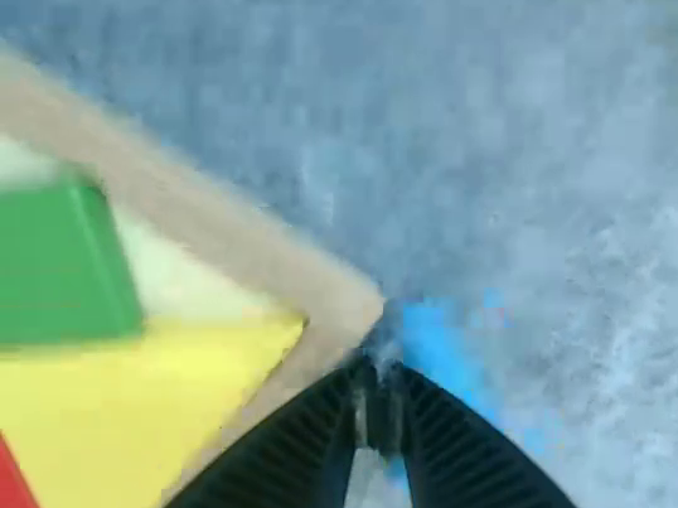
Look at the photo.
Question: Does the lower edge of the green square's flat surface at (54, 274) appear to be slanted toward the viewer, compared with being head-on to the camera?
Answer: no

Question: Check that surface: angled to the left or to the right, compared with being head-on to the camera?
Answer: left

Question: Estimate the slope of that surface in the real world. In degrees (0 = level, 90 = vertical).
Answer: 1°

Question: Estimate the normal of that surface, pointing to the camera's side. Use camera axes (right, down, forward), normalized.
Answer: x=-0.16, y=0.32, z=-0.93

